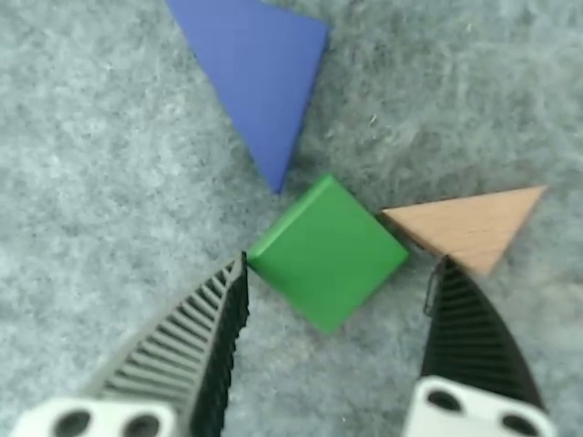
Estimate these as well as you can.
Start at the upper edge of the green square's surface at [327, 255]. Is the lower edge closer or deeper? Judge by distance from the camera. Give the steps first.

Normal (right, down, forward): x=0.05, y=0.21, z=-0.98
Result: deeper

